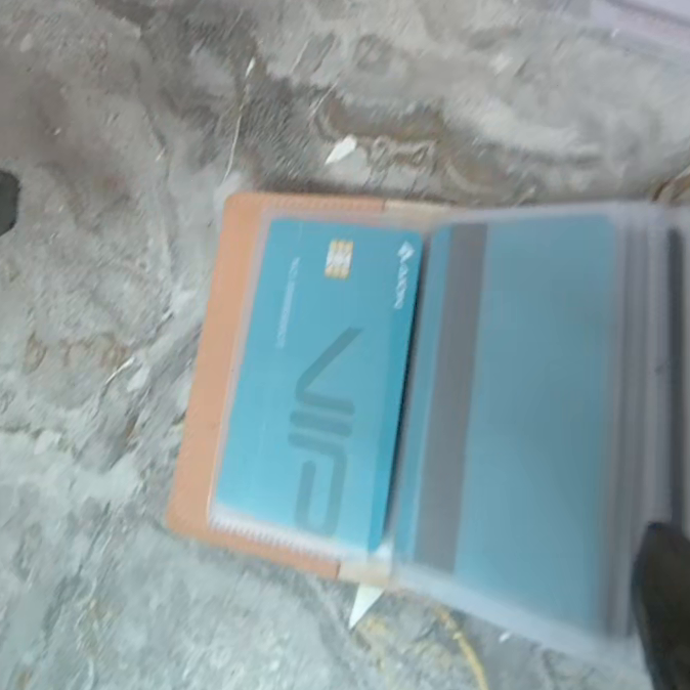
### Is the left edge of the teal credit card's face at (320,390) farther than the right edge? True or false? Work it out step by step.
Normal (right, down, forward): [-0.39, -0.15, -0.91]
Result: true

